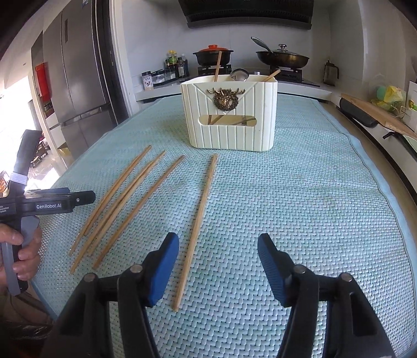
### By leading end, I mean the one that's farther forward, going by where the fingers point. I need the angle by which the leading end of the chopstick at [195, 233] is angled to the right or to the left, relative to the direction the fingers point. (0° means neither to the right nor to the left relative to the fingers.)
right by 9 degrees

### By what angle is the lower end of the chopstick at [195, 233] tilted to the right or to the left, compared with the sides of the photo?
left by 14 degrees

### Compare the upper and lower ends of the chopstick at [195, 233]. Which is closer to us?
lower

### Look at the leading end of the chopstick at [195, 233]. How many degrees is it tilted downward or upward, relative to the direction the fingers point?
up by 29 degrees

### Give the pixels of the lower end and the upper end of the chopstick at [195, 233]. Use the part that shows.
[176, 311] and [216, 154]

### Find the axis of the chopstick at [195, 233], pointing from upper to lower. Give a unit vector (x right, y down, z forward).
[-0.18, 0.64, -0.75]

